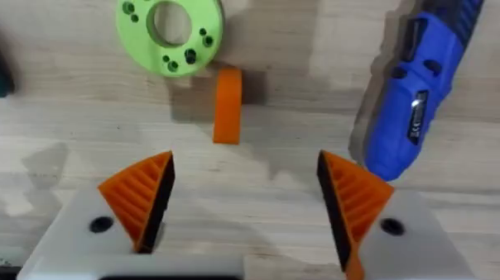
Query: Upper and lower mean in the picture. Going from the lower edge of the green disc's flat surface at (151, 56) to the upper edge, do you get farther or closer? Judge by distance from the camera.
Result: Closer
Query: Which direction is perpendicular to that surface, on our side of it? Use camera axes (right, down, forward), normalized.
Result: (0.04, 0.41, -0.91)
